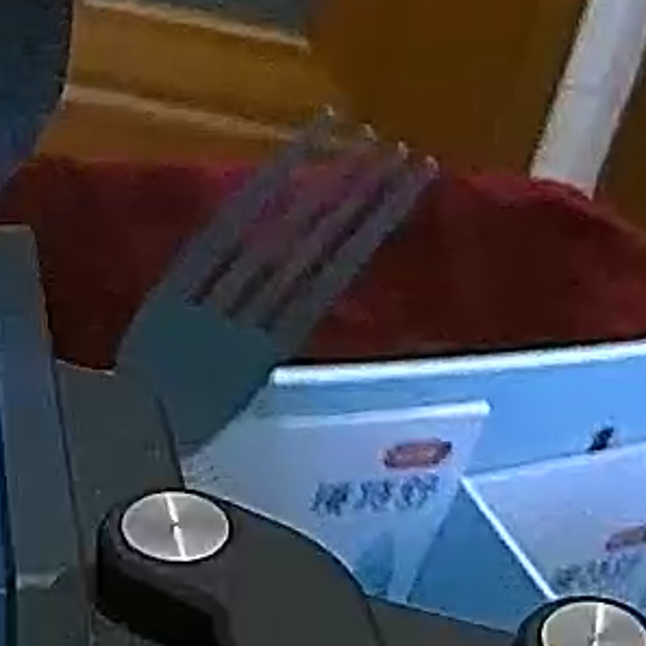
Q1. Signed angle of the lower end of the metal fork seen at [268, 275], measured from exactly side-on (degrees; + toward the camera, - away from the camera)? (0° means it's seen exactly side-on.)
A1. -20

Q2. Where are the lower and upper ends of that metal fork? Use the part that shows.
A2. [137, 419] and [393, 128]

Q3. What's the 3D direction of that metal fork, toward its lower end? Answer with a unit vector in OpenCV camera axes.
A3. (-0.63, 0.70, 0.33)

